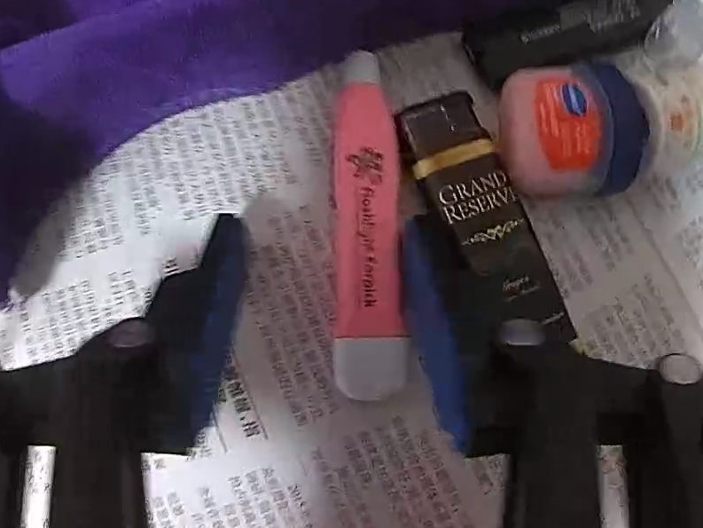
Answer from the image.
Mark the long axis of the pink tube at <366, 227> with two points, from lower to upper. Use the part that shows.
<369, 400> and <360, 52>
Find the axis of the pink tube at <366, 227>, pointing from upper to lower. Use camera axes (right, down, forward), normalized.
(0.01, 0.98, -0.21)
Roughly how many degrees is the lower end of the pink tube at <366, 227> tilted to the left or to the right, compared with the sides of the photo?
1 degree right
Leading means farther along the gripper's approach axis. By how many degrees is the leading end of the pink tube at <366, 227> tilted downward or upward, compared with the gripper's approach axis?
44 degrees up
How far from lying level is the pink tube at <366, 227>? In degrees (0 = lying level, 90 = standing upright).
2 degrees
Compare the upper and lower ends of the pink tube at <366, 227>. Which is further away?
upper
